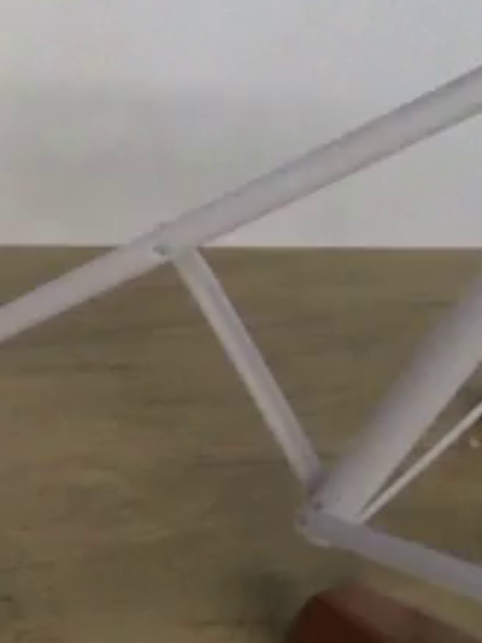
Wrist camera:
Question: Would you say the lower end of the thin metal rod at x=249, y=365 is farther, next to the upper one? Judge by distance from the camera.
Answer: Yes

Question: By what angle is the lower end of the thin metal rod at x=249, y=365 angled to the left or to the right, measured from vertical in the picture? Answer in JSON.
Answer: {"direction": "right", "degrees": 30}

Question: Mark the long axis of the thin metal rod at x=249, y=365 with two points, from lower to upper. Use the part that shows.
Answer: x=317, y=483 and x=182, y=248

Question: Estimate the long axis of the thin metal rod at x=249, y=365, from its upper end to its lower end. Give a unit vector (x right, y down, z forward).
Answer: [0.45, 0.79, 0.43]

